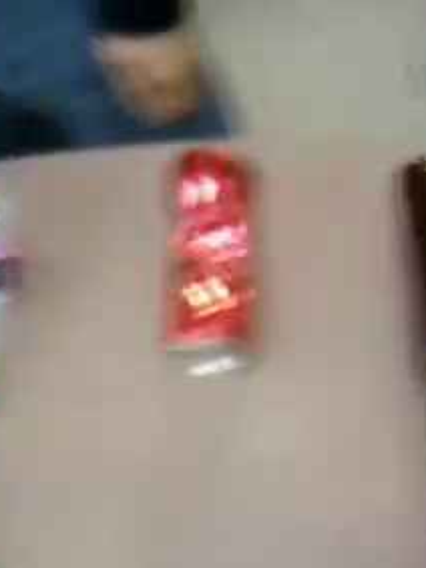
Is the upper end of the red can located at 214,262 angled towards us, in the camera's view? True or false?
False.
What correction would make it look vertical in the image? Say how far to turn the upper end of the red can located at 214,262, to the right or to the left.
Turn it left by 1 deg.
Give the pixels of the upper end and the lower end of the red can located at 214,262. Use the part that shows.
213,149 and 209,375
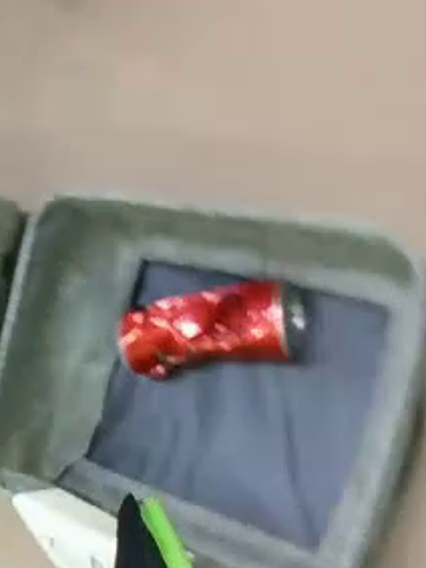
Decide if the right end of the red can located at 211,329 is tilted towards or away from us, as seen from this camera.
Towards.
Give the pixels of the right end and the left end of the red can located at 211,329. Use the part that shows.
303,312 and 119,346
